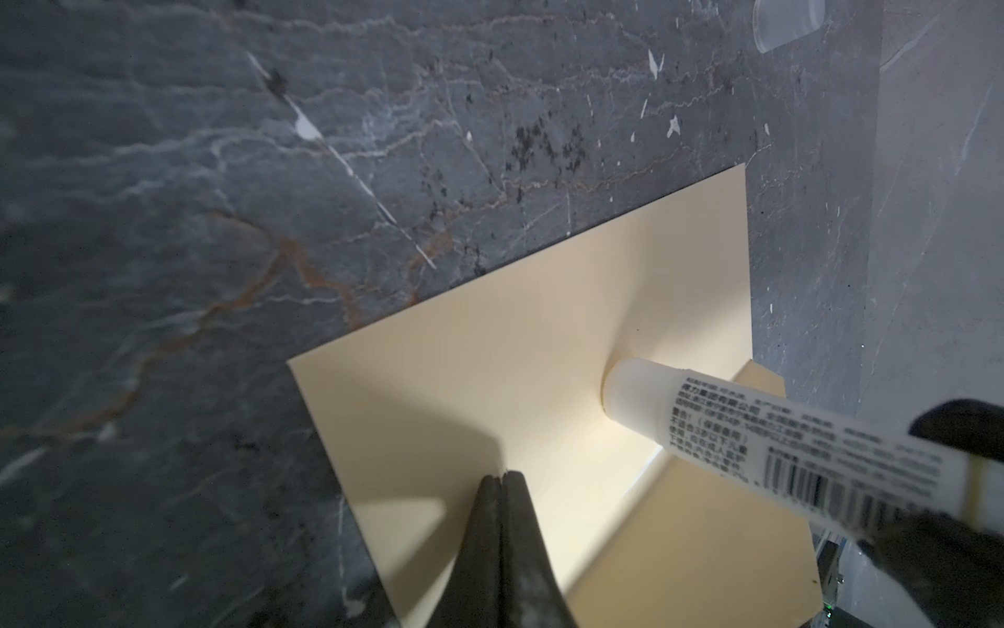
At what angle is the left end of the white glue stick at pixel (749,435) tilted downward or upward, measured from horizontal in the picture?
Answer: up by 22°
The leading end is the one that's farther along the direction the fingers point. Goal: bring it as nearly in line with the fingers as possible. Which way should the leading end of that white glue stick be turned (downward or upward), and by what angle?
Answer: turn it up by 16°
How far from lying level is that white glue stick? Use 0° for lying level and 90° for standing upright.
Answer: 86°
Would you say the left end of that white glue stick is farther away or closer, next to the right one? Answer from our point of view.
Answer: farther away
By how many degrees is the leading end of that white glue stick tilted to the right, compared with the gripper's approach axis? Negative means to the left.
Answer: -37
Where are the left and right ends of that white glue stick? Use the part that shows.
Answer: (605,378) and (1003,536)
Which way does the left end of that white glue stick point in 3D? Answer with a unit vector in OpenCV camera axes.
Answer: [-0.60, -0.18, 0.78]
